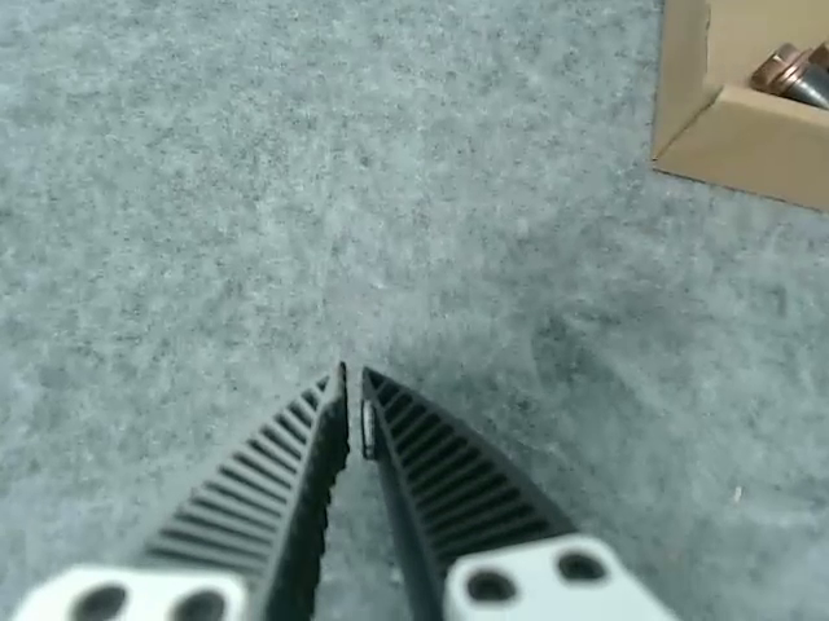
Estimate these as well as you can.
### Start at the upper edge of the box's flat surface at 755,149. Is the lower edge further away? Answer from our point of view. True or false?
True

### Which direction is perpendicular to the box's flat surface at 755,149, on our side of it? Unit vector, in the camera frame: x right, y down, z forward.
(-0.28, 0.90, -0.34)

